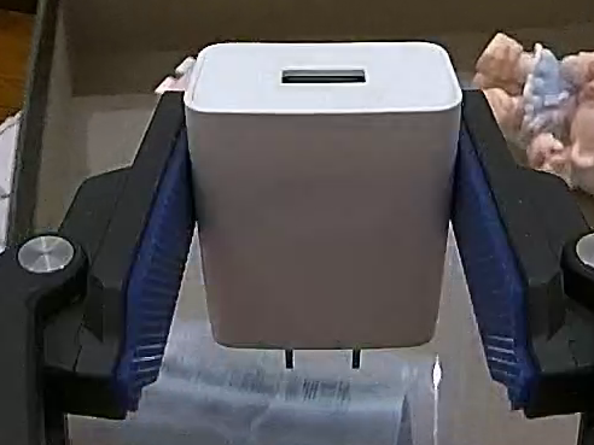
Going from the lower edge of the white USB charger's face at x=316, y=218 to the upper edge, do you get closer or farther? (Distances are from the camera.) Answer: closer
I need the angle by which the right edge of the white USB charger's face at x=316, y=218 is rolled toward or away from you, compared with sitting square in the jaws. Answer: 1 degree toward me
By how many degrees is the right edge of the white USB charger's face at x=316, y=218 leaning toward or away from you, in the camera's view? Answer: 0 degrees
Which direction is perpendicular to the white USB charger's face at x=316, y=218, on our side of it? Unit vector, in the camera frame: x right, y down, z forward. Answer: (-0.03, 0.62, -0.78)
